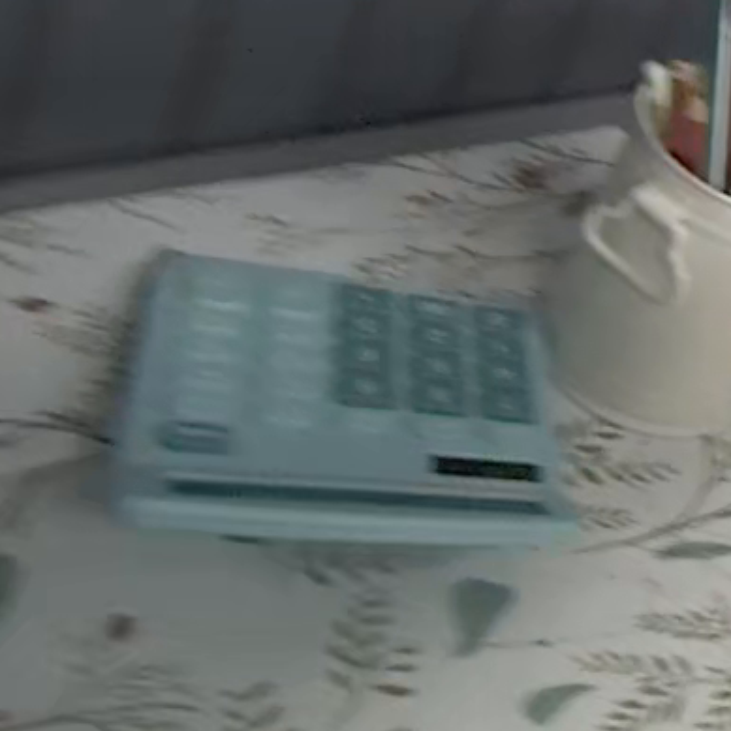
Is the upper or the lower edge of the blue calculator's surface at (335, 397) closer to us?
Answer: lower
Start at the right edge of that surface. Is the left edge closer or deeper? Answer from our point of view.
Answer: closer
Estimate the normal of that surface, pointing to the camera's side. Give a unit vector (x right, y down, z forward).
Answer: (0.23, -0.78, -0.58)
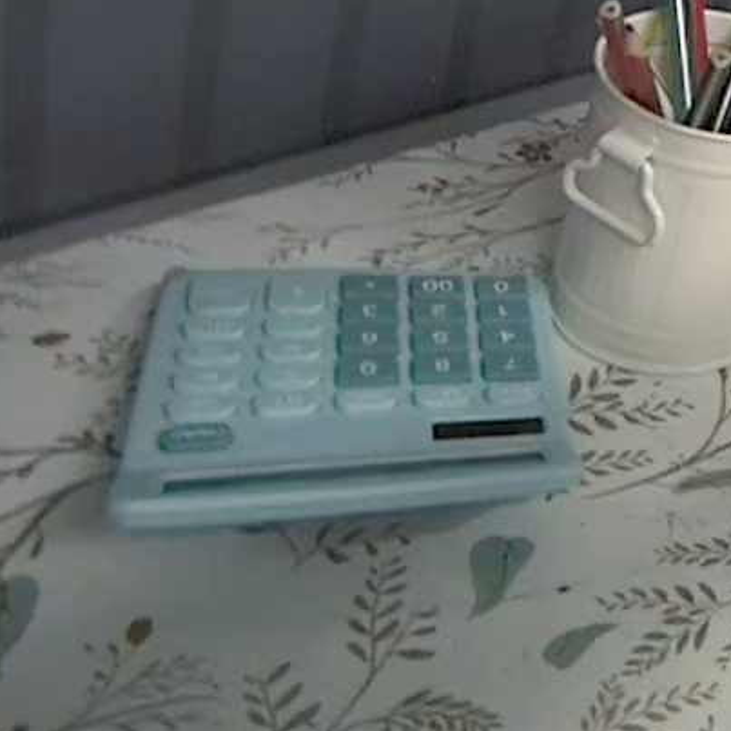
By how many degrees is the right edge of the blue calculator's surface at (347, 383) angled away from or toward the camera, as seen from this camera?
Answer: 7° away
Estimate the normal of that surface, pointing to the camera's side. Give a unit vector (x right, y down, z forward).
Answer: (0.07, -0.81, -0.58)
